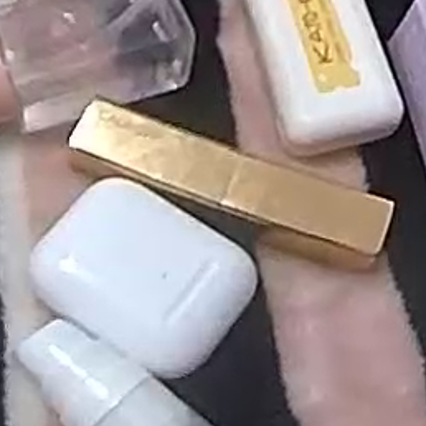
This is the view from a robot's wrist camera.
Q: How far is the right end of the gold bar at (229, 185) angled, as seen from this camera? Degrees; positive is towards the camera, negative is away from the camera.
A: -2
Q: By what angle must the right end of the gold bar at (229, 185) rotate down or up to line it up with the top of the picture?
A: Turn it 21° up
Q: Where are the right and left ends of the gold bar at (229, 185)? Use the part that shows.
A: (387, 241) and (75, 121)
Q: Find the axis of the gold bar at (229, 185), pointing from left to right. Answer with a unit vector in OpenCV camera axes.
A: x=0.92, y=0.38, z=0.03
